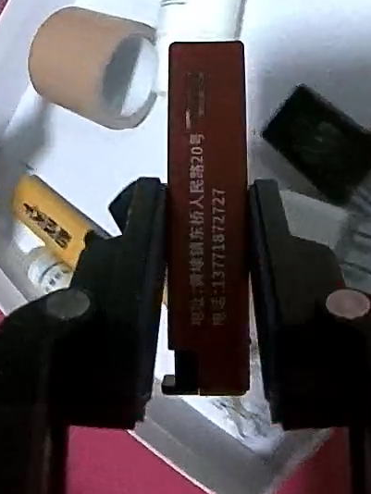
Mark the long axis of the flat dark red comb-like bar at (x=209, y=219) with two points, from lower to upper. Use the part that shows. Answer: (x=211, y=395) and (x=206, y=41)
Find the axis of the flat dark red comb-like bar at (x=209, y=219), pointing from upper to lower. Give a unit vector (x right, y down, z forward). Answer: [0.00, 1.00, -0.04]
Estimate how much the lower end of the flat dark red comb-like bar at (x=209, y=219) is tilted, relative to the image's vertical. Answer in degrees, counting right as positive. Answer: 1
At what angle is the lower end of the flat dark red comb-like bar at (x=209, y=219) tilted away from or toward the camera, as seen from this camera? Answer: 6° toward.
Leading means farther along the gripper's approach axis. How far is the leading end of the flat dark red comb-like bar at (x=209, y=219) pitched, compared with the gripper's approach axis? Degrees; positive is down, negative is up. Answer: -53
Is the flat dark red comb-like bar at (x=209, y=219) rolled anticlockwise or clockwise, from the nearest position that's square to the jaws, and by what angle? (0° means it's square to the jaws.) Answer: 1° anticlockwise.
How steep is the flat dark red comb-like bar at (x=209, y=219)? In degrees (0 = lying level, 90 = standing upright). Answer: 0°.
